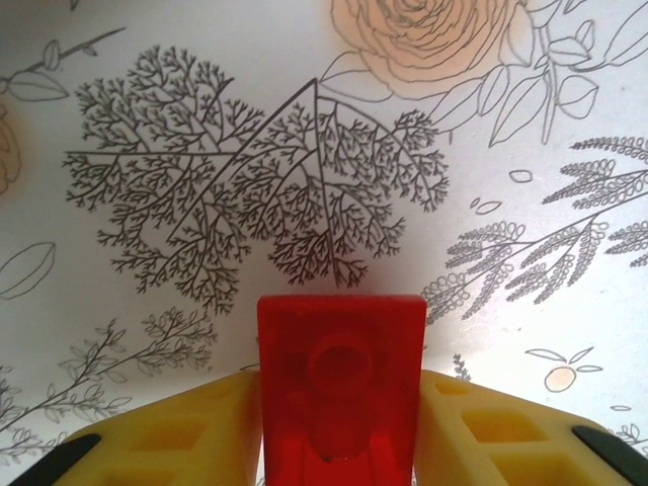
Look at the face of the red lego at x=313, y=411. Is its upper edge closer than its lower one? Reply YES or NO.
YES
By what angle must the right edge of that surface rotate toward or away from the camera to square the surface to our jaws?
0°
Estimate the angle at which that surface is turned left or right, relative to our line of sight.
Left by 3°
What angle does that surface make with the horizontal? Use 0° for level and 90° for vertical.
4°
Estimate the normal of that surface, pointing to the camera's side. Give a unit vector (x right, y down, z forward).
[-0.02, 0.22, -0.98]
